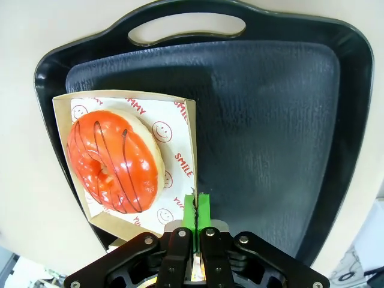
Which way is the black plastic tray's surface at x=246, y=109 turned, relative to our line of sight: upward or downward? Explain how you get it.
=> Normal (right, down, forward): x=-0.12, y=0.47, z=-0.88
Result: Downward
